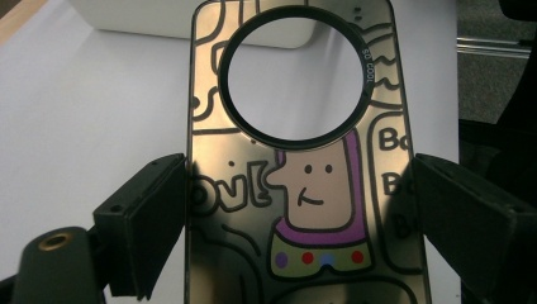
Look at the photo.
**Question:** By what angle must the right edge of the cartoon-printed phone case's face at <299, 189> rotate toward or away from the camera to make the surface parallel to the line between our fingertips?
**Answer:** turn it away from the camera by 3 degrees

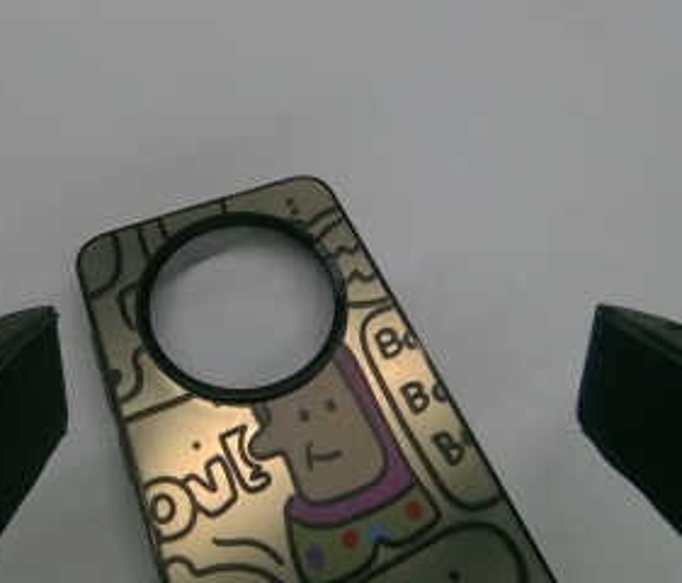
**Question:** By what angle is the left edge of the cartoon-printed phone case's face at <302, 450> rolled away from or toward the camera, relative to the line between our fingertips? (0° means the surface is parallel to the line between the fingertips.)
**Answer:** 0 degrees

